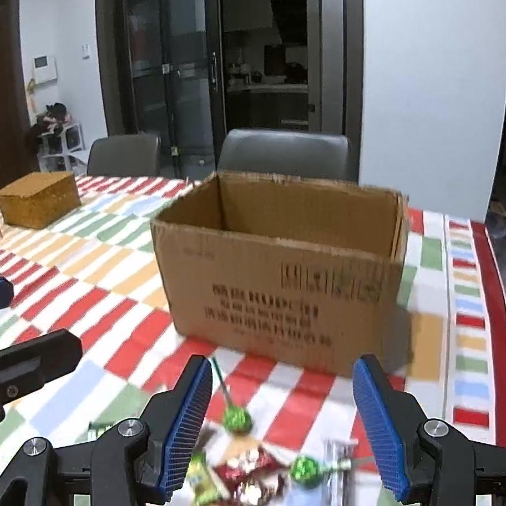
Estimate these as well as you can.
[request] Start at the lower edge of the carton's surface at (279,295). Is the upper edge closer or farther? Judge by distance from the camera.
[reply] Closer.
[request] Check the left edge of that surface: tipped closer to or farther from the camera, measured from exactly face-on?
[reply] Farther from the camera.
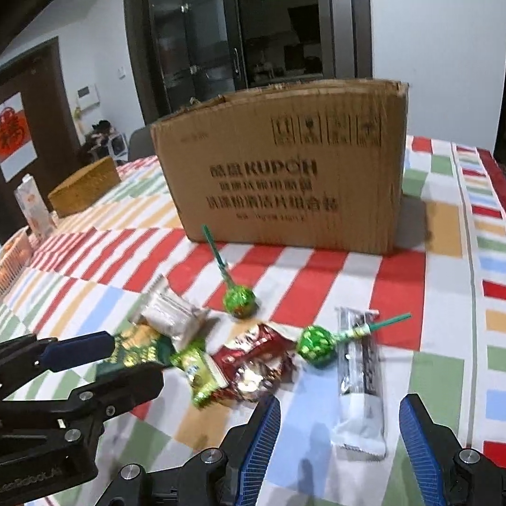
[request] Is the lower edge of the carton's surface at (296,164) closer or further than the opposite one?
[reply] Further.
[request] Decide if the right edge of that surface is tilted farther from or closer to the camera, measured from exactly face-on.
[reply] Closer to the camera.
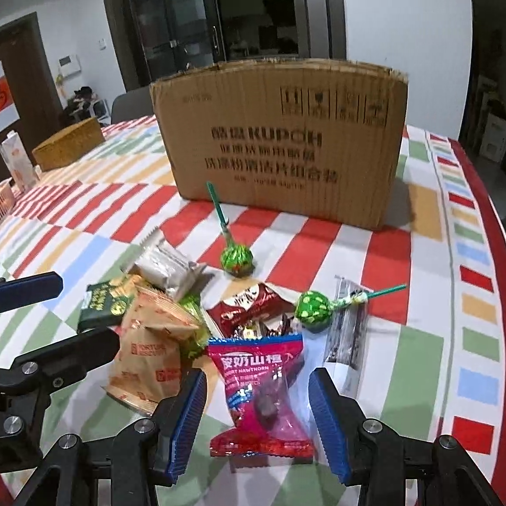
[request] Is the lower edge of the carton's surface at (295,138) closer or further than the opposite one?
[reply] Further.
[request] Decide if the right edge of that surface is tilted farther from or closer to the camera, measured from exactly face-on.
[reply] Closer to the camera.
